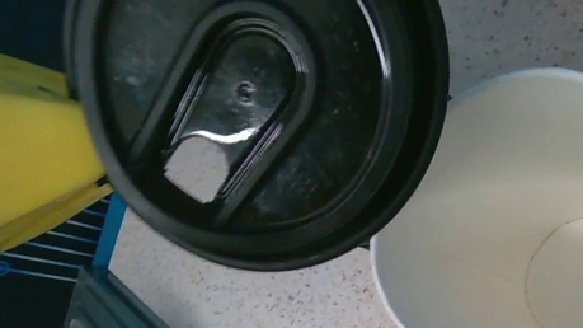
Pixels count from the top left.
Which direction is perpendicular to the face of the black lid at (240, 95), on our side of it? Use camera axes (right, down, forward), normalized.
x=-0.19, y=0.14, z=-0.97
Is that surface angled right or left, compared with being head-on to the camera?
Left
